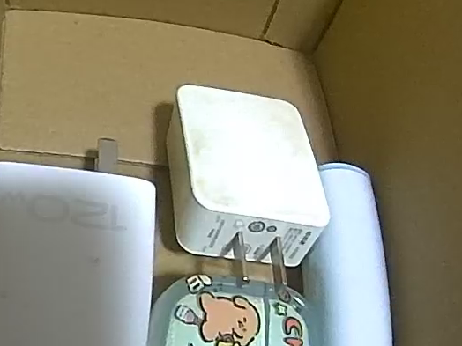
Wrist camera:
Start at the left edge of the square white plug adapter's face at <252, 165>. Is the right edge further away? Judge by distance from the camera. Yes.
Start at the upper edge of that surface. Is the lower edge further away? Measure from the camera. No.
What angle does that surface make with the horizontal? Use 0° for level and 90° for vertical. 6°.
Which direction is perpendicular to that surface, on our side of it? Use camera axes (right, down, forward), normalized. (0.30, -0.59, -0.75)
